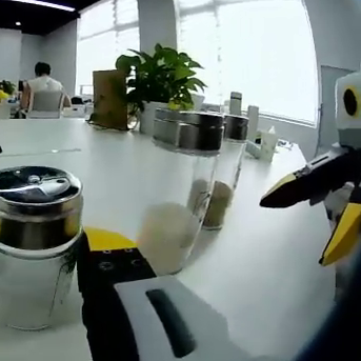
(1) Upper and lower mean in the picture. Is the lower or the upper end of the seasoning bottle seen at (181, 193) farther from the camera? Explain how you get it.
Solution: Ends: upper (193, 111); lower (154, 273)
Axis, lower to upper (right, down, forward): x=0.18, y=-0.94, z=-0.29
Result: Lower
